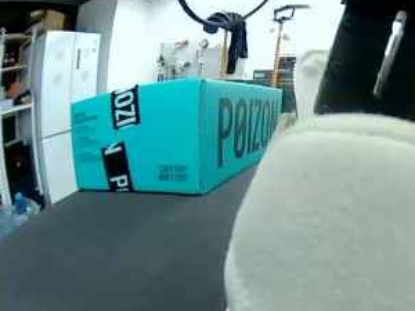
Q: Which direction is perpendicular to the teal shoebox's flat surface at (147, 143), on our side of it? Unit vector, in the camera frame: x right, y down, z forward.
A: [-0.45, 0.19, -0.87]
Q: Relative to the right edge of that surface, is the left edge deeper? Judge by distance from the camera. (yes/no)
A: yes
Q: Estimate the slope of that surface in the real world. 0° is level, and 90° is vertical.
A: 89 deg
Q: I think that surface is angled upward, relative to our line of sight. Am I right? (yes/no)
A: no
